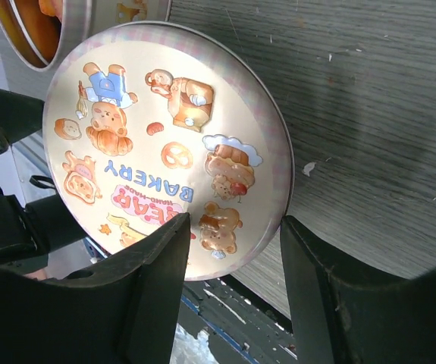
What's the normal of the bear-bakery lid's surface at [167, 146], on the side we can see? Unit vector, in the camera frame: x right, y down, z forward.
(-0.33, 0.40, -0.85)

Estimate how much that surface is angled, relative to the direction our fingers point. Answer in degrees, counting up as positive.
25

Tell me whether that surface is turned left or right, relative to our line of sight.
Left.

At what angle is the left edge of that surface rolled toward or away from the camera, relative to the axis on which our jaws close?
16 deg away from the camera.

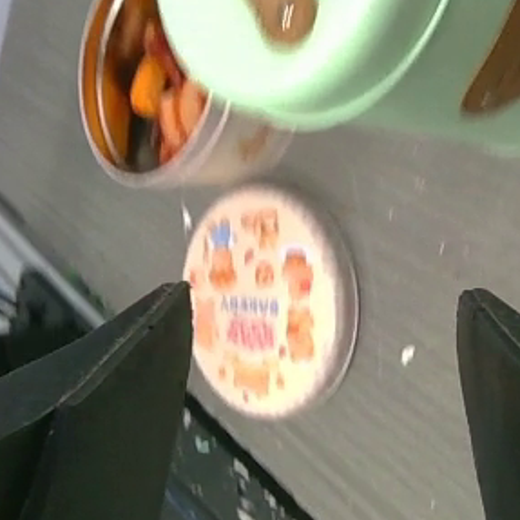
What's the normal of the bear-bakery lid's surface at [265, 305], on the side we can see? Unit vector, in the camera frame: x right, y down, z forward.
(-0.73, 0.04, -0.69)

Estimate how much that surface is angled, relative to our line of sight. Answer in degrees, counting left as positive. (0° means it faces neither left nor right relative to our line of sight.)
46

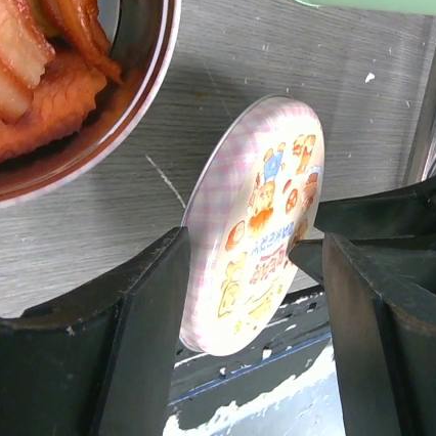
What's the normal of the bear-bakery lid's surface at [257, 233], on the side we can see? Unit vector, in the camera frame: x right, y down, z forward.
(0.82, 0.33, -0.47)

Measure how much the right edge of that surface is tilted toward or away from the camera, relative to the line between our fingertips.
60 deg away from the camera.

